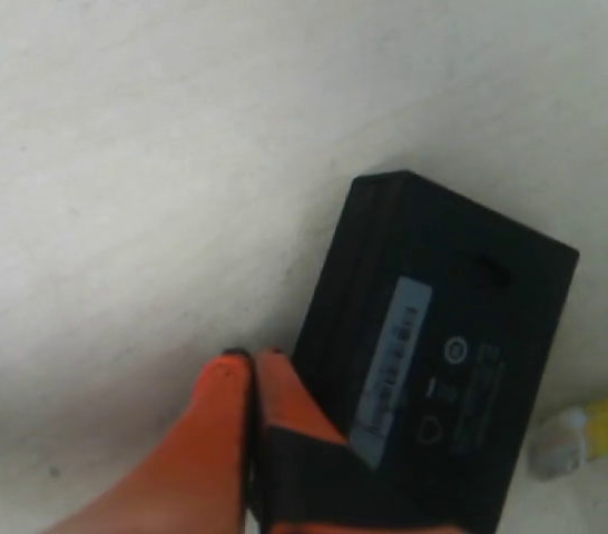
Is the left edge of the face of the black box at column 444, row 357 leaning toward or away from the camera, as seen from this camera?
Toward
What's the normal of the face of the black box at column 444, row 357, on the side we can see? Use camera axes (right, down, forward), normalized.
[0.41, 0.03, -0.91]
